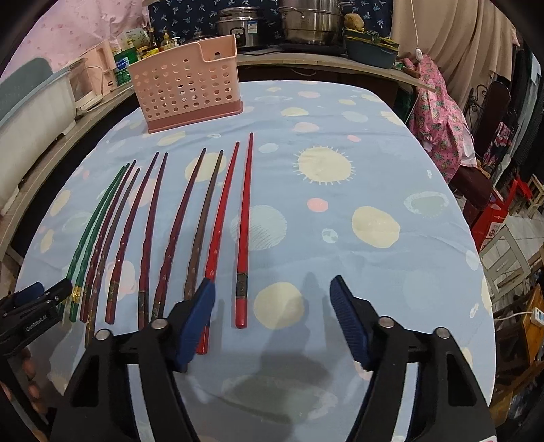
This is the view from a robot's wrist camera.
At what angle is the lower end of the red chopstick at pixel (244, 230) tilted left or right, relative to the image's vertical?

3 deg left

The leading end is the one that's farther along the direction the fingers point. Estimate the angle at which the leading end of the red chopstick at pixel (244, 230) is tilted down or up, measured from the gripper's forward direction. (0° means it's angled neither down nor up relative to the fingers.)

40 deg up

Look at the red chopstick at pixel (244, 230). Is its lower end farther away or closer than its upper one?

Closer

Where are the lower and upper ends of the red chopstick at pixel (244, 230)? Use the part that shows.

(240, 328) and (251, 132)

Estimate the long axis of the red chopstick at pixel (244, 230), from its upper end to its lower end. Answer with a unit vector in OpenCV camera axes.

(0.03, 0.79, -0.61)

